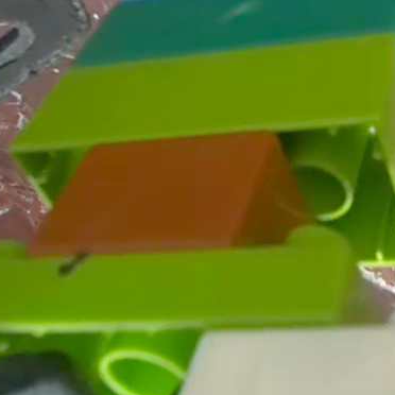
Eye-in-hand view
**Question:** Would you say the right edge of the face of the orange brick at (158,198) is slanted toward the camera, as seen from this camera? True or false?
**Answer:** true

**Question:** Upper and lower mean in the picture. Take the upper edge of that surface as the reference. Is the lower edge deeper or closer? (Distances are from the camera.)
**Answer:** closer

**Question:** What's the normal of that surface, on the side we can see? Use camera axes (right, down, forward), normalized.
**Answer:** [-0.35, -0.64, -0.69]

